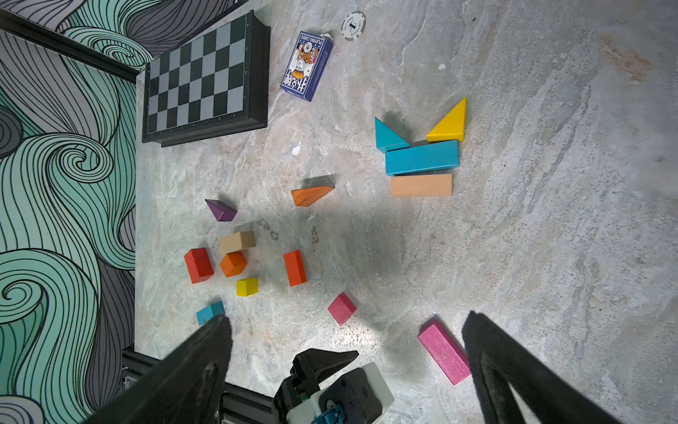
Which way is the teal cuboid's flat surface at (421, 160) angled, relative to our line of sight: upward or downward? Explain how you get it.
Normal (right, down, forward): (-0.40, -0.07, -0.91)
Result: up
